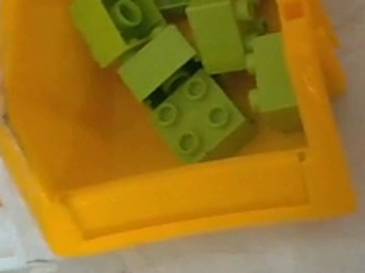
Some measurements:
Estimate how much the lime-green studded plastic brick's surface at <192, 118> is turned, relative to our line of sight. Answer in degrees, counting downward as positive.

-12

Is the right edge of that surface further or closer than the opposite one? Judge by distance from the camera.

Closer

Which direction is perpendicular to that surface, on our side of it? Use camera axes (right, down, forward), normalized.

(-0.37, -0.17, -0.91)

